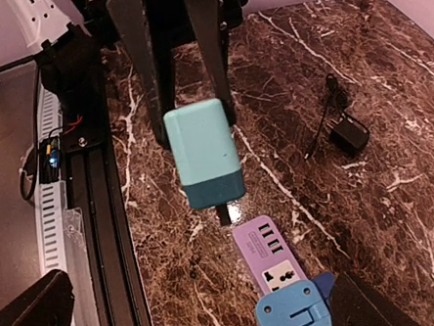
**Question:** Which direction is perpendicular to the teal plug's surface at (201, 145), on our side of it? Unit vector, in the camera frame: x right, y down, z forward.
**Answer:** x=0.04, y=0.15, z=-0.99

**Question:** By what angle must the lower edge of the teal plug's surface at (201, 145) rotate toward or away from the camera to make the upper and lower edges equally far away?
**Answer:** Turn it toward the camera by 6 deg

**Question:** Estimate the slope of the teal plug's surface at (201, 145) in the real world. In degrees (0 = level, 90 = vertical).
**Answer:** 42 deg

